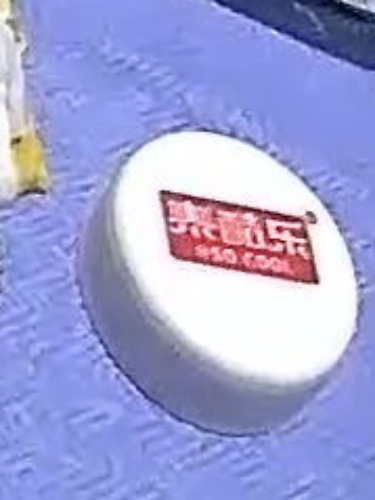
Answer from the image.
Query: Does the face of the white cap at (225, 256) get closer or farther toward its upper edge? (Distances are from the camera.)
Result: farther
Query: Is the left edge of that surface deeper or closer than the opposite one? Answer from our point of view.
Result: closer
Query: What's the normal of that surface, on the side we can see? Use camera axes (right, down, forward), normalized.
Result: [0.46, -0.54, -0.70]
